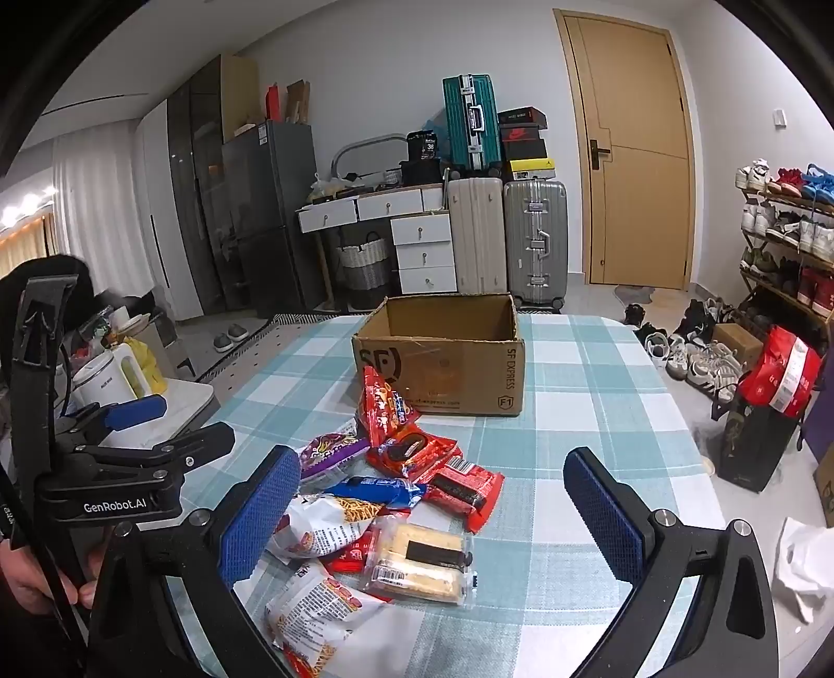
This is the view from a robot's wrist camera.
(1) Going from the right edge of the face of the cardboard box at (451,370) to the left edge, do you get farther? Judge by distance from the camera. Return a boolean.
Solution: true
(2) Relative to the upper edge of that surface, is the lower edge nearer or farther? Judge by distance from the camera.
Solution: farther
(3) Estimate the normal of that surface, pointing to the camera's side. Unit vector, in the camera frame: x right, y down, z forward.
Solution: [-0.24, 0.44, -0.86]
